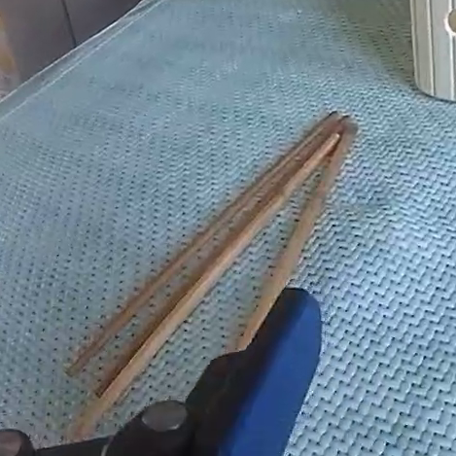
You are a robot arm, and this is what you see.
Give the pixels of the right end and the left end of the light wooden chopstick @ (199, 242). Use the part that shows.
(339, 115) and (67, 372)

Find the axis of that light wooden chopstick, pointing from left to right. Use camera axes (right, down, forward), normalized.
x=0.66, y=-0.61, z=0.44

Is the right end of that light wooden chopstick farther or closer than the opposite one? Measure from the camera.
Farther

